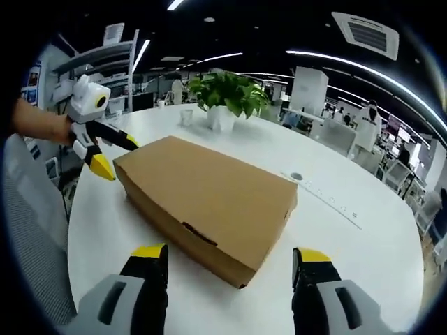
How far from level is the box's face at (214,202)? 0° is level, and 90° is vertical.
1 degree

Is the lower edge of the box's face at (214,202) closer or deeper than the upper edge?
closer

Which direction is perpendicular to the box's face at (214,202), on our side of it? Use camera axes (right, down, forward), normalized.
[0.07, -0.85, -0.52]

